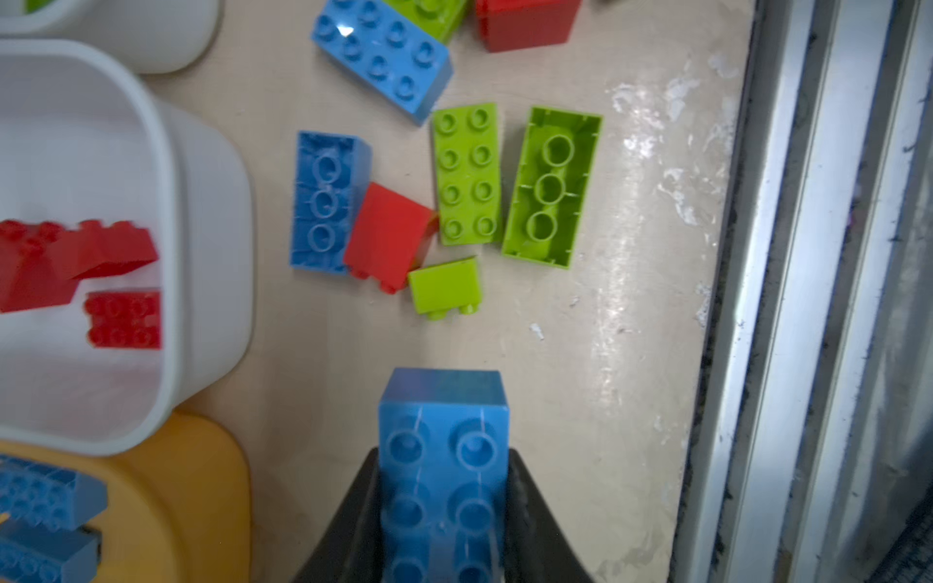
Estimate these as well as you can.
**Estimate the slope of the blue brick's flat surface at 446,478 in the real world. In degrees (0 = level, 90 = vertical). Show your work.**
Normal (right, down, forward): [0.01, 0.05, -1.00]
Up: [-0.08, 0.14, -0.99]
Result: 8°

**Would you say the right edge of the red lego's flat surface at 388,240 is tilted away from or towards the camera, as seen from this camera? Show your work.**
Normal (right, down, forward): [-0.09, 0.15, -0.98]
Result: towards the camera

